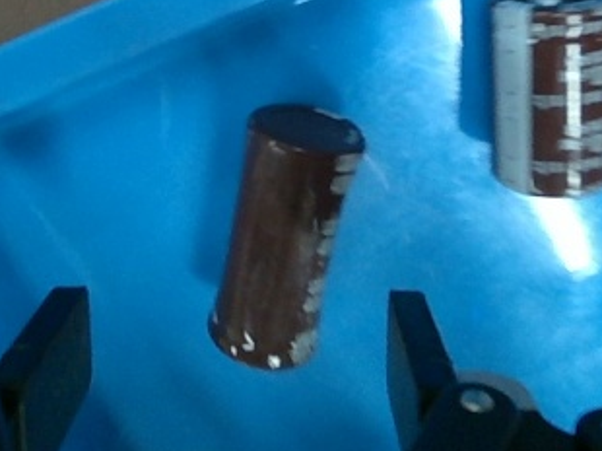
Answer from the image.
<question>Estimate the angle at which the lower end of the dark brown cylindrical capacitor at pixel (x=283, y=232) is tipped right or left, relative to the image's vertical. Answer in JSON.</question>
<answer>{"direction": "left", "degrees": 13}</answer>
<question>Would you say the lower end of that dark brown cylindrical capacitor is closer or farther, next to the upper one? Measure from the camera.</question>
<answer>Farther.</answer>
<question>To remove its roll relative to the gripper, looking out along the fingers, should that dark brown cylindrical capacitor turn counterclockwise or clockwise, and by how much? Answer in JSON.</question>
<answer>{"turn": "counterclockwise", "degrees": 13}</answer>
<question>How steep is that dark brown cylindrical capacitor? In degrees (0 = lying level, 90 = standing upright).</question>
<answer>1°.</answer>
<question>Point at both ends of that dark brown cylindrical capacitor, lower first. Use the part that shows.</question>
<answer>(x=252, y=365) and (x=313, y=107)</answer>
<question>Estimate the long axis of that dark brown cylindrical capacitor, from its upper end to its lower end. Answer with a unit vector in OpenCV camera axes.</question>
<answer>(-0.21, 0.85, 0.48)</answer>
